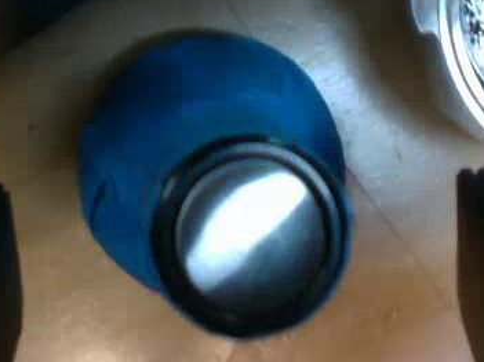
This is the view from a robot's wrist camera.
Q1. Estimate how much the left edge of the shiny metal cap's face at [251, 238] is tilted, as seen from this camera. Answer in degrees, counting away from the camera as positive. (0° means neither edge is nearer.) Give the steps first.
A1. Normal (right, down, forward): [0.12, 0.14, -0.98]
Result: -8

